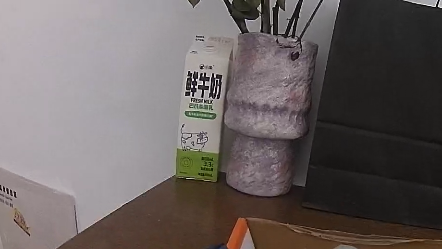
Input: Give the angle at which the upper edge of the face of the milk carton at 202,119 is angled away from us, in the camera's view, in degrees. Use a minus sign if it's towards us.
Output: -7
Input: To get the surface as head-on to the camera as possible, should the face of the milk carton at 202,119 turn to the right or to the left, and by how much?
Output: turn it to the right by 11°
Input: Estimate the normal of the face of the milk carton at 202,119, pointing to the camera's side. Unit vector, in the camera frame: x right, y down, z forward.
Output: (-0.14, 0.13, -0.98)
